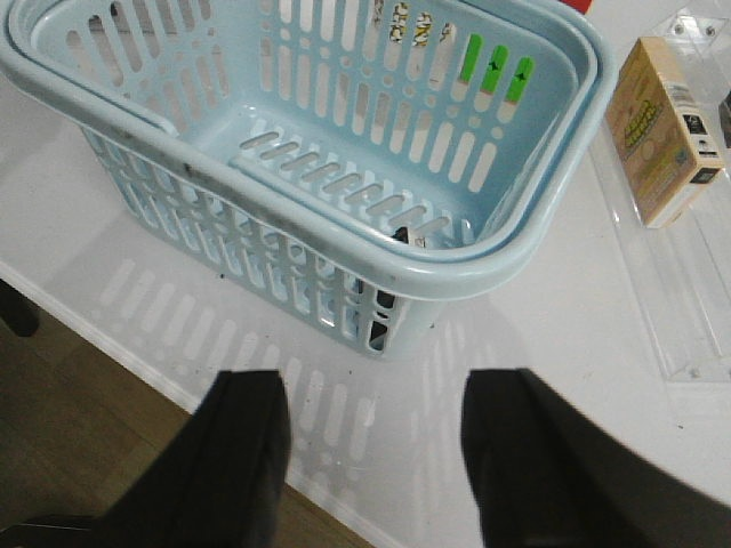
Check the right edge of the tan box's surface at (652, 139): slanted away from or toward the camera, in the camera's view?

Toward.

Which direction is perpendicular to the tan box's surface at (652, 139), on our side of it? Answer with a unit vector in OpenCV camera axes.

[-0.99, -0.02, -0.10]

